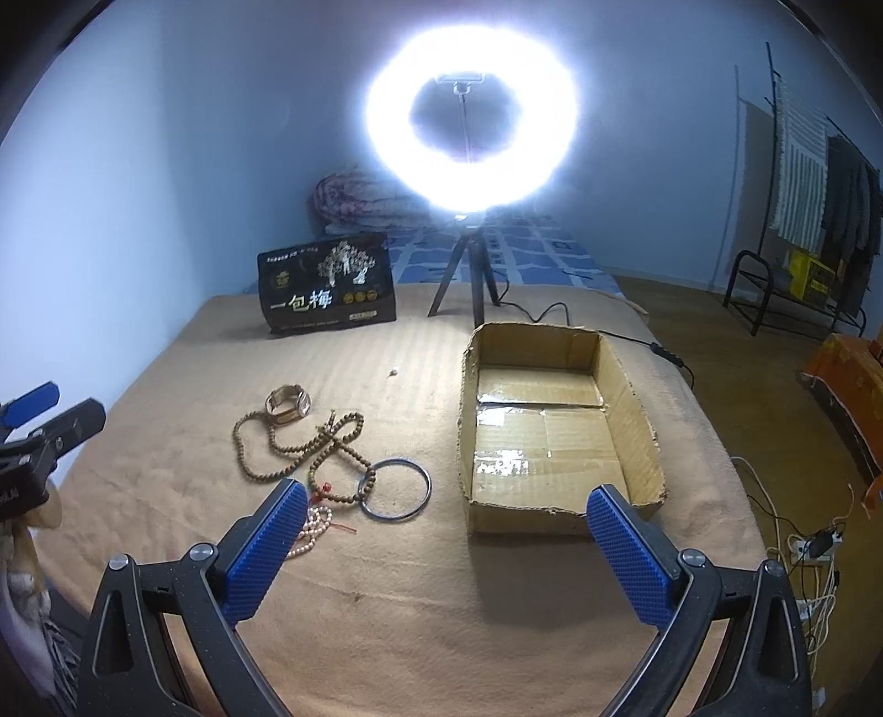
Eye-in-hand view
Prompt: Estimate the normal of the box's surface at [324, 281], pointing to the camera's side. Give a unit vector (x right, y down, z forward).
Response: [0.14, 0.21, -0.97]

